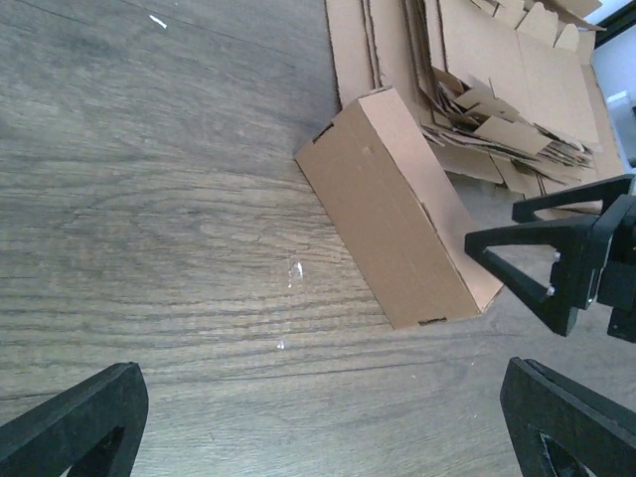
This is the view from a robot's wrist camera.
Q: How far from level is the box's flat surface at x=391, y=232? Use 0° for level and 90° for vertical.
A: 88°.
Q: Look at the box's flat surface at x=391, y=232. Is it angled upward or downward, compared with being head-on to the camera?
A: Downward.
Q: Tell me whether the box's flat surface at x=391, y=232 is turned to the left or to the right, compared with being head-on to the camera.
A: To the left.
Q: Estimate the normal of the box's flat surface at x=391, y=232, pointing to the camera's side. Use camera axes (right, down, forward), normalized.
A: x=-0.69, y=0.40, z=-0.61
